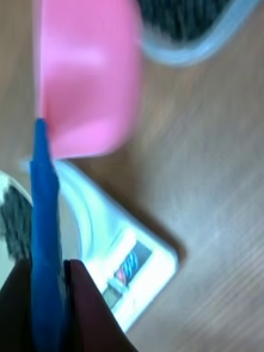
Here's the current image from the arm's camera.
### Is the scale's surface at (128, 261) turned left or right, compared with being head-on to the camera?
left

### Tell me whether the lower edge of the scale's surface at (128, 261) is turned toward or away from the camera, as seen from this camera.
away

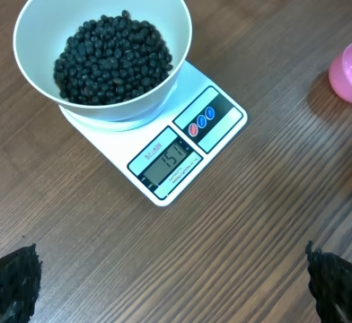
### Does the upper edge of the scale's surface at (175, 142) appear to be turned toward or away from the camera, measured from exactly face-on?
away

